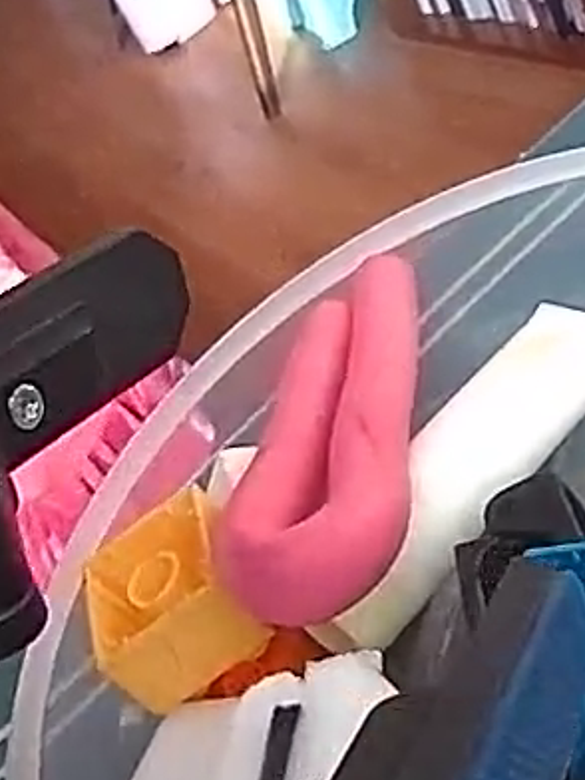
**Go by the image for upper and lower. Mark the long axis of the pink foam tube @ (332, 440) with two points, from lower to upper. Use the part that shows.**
(288, 629) and (383, 251)

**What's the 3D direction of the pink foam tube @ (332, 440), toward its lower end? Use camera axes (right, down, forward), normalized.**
(-0.18, 0.51, -0.84)

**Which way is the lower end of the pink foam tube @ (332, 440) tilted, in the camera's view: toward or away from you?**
toward

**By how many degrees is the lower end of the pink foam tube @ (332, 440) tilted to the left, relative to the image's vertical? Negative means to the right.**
14

